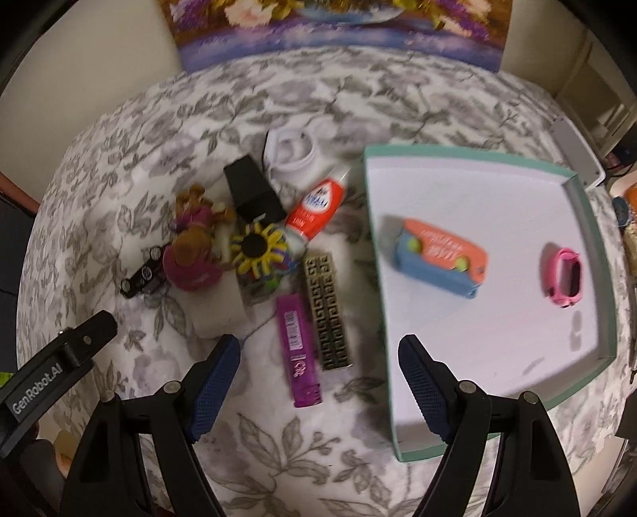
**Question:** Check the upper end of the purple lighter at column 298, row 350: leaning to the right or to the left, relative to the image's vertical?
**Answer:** Left

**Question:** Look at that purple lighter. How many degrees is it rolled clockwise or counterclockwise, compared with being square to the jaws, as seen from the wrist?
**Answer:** CCW by 11°

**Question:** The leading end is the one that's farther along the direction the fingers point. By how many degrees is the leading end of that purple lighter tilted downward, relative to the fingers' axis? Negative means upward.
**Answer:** -61

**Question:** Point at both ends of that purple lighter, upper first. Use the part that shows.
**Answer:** column 289, row 294 and column 308, row 406

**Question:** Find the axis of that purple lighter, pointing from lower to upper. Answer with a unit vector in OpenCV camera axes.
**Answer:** x=-0.17, y=-0.94, z=0.30

